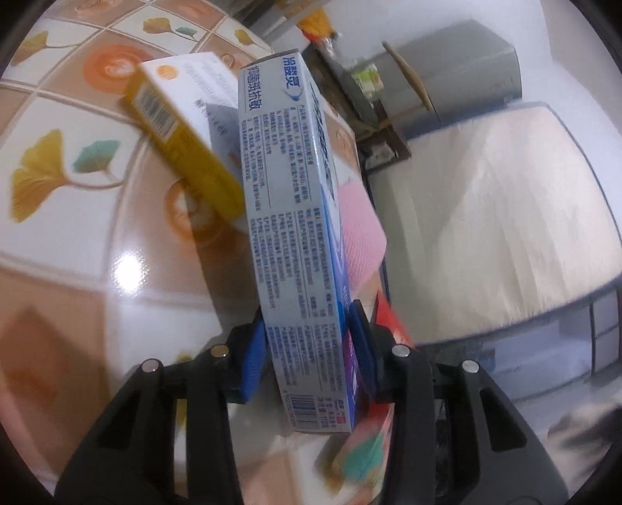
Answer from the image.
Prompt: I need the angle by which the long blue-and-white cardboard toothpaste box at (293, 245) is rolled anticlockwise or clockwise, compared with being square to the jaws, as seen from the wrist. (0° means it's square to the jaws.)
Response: Anticlockwise by 7°.

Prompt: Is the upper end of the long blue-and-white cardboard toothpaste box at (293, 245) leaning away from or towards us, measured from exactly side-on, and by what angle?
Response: Towards by 5°.

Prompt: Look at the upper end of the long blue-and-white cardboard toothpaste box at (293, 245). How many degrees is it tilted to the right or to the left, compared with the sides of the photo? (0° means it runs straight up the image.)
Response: Left by 7°.

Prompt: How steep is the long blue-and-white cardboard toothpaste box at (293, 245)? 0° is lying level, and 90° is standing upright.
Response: 14°.

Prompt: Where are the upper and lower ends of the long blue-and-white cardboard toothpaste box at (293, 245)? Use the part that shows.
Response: (274, 52) and (321, 438)

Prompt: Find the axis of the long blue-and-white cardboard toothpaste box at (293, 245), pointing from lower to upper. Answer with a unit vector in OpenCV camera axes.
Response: (-0.12, -0.99, -0.08)

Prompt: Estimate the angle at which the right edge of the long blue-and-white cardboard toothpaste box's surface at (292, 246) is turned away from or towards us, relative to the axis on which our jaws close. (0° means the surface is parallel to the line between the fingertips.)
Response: Towards by 11°.

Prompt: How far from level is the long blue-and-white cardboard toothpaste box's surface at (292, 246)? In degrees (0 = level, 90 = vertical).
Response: 66°.

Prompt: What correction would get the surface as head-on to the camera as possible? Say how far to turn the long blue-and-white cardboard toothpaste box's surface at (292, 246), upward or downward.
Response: Turn it up by 5°.

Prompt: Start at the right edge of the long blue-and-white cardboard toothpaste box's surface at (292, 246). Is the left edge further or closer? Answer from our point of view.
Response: Further.

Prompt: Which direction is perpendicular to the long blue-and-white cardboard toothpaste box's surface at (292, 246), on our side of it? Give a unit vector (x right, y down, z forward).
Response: (-0.19, 0.10, -0.98)

